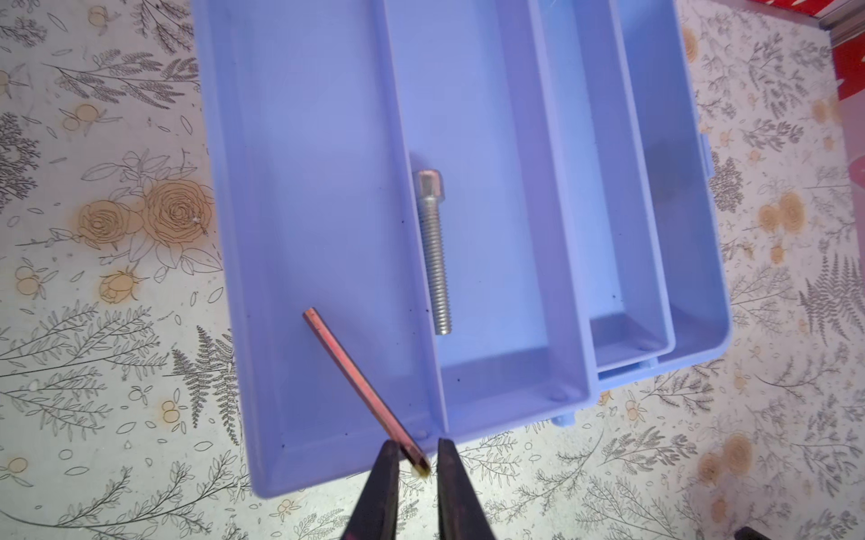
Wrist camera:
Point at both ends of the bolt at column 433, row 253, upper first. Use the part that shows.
column 425, row 169 and column 442, row 334
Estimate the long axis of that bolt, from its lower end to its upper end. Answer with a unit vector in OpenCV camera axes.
(-0.11, -0.99, 0.03)
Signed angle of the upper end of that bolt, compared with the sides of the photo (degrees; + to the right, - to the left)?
-6
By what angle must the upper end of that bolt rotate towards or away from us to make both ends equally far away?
turn it towards us by 5 deg
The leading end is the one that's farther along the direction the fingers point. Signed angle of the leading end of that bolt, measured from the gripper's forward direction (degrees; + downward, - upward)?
-64
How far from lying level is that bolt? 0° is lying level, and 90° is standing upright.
3 deg
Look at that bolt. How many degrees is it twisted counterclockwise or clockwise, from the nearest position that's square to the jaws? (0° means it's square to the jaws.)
counterclockwise by 7 deg
